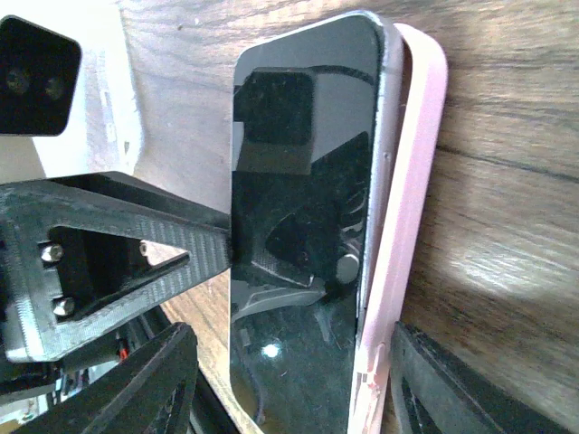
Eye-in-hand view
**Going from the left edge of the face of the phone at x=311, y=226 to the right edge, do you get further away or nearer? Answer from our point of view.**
nearer

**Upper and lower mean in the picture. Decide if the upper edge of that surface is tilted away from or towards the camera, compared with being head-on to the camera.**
towards the camera

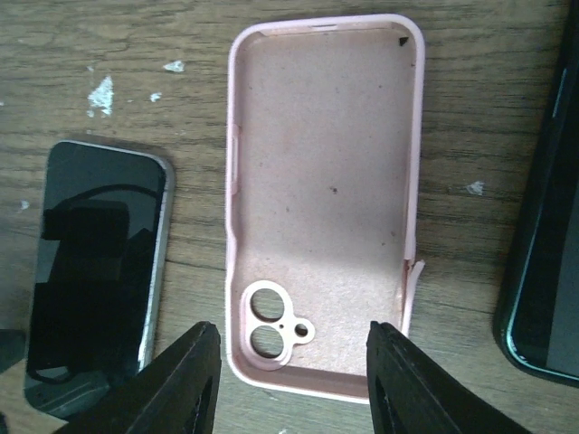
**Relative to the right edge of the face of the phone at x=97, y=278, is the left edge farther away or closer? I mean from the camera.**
farther away

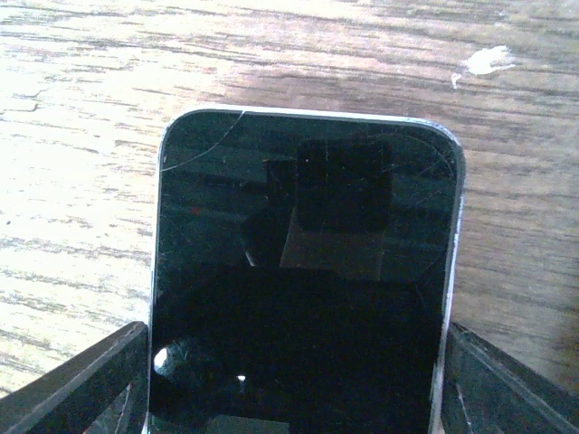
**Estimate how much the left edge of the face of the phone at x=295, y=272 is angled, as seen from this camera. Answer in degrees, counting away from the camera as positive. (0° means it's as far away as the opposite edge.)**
6

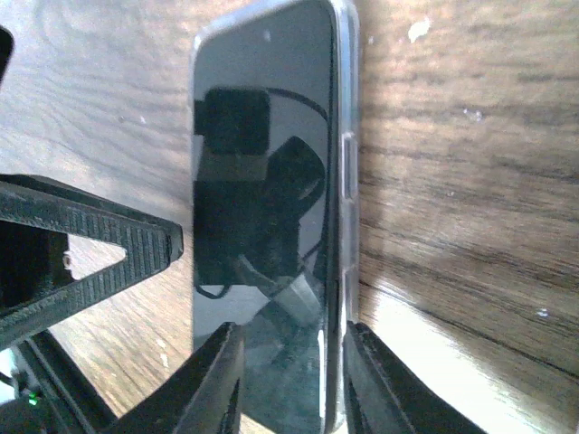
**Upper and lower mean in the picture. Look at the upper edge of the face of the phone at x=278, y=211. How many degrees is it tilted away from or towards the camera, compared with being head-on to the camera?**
3° towards the camera

